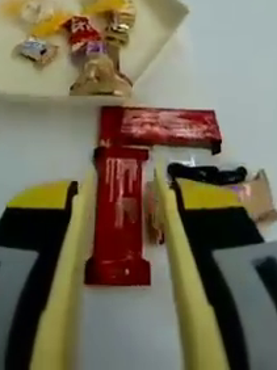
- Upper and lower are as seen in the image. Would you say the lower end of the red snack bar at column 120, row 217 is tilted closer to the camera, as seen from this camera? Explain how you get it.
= Ends: lower column 119, row 285; upper column 121, row 148
Axis, upper to lower (right, down, forward): [0.02, 0.96, -0.28]
Result: yes
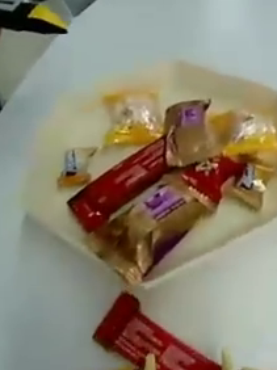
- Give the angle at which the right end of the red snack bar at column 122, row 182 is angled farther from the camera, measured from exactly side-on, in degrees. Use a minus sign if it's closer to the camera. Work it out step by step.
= Ends: right column 171, row 148; left column 75, row 219
Axis, left to right (right, down, forward): [0.79, -0.58, 0.18]
Result: 8
